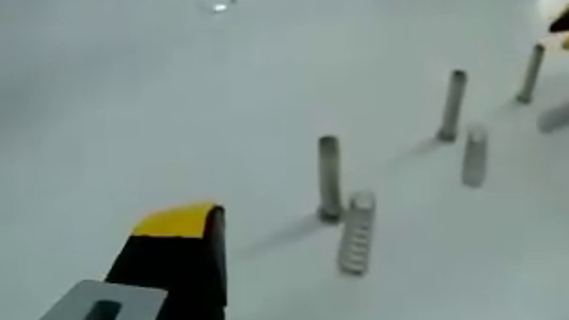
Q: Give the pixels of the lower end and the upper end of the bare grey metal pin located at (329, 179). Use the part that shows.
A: (331, 222) and (329, 136)
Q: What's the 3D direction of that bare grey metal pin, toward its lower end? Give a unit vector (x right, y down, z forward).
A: (0.06, 0.73, 0.68)
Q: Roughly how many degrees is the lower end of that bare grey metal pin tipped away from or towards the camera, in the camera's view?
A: Away by 46°.
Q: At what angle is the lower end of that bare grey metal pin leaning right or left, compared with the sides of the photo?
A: Right by 2°.
